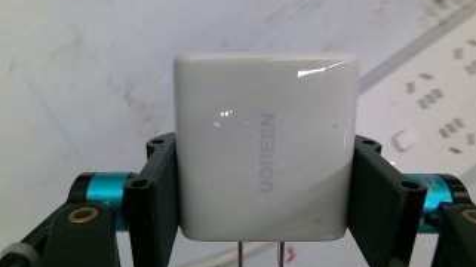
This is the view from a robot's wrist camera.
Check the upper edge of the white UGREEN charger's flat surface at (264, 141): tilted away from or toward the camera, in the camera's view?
toward
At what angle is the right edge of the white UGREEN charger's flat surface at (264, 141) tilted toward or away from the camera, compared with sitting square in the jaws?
1 degree toward
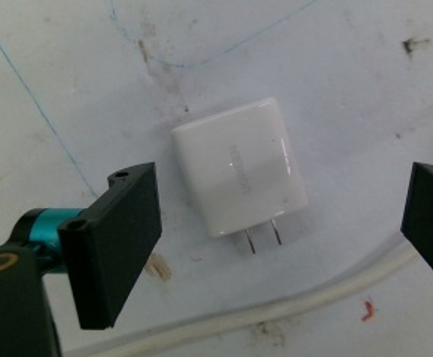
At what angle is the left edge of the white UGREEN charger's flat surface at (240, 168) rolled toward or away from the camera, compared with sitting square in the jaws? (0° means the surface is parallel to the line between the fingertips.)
3 degrees toward
